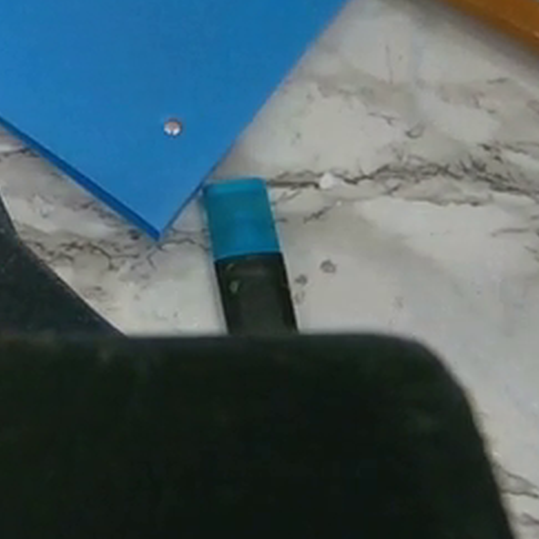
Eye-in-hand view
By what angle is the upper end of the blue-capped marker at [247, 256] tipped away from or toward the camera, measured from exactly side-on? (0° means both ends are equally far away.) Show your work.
Ends: upper [230, 181]; lower [264, 335]
Axis, lower to upper (right, down, forward): (-0.19, -0.95, 0.24)
Result: 15 degrees away
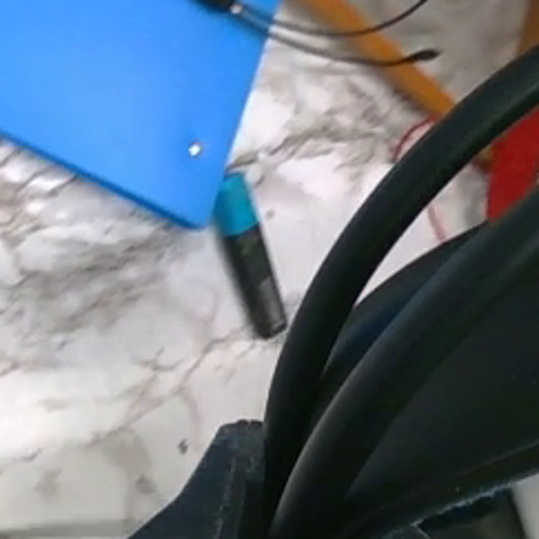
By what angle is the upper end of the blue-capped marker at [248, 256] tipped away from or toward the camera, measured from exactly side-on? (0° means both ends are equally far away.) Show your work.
Ends: upper [223, 174]; lower [272, 336]
Axis, lower to upper (right, down, forward): (-0.27, -0.91, -0.33)
Result: 18 degrees toward
